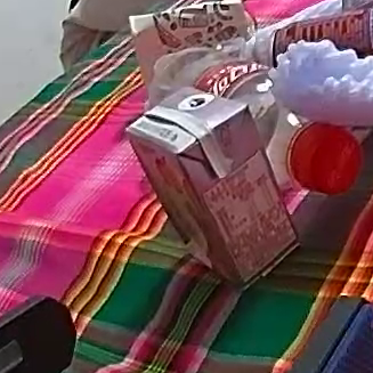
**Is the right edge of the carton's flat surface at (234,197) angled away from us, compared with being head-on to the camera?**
yes

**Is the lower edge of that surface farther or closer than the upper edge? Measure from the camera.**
farther

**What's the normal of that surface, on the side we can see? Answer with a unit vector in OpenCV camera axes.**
[0.47, 0.26, -0.84]

